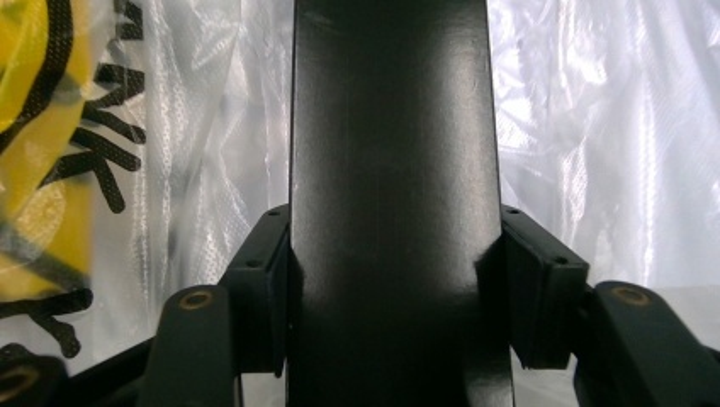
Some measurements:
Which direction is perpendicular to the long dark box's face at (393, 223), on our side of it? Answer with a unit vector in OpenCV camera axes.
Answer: [-0.01, -0.16, -0.99]
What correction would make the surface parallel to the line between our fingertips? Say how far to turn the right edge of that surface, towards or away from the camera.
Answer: turn it away from the camera by 1°
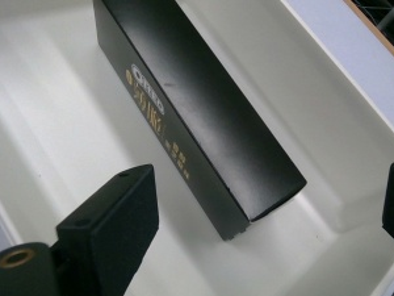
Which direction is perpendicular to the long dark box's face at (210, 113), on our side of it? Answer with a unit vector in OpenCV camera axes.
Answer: [0.17, -0.42, -0.89]
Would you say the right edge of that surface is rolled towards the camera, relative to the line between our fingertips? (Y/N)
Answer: N
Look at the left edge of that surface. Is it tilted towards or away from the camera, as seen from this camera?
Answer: towards
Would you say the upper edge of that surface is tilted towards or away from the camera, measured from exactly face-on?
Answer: away
